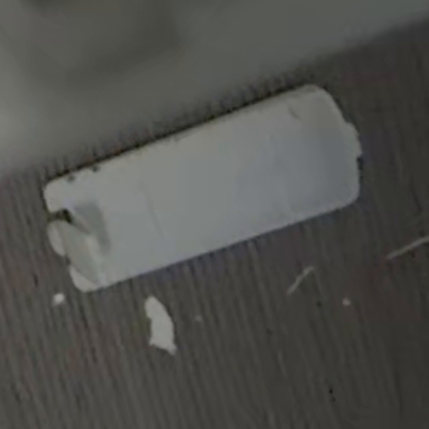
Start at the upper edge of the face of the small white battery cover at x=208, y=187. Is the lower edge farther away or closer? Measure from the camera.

farther away

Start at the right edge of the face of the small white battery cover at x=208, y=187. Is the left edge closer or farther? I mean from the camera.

closer

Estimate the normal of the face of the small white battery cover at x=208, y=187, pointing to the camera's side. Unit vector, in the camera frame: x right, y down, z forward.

[0.44, 0.47, -0.76]

